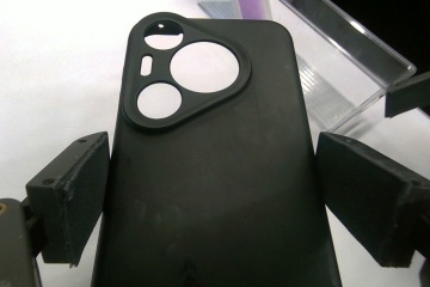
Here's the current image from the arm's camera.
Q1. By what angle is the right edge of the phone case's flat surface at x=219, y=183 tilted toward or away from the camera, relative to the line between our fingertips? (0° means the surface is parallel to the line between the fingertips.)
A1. 0 degrees

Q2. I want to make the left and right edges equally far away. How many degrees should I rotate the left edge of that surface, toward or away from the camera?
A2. turn it away from the camera by 7 degrees

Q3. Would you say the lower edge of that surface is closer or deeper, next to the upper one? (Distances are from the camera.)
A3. closer

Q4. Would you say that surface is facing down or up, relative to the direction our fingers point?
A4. up

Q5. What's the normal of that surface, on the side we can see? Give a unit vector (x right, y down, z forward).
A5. (0.10, -0.40, -0.91)

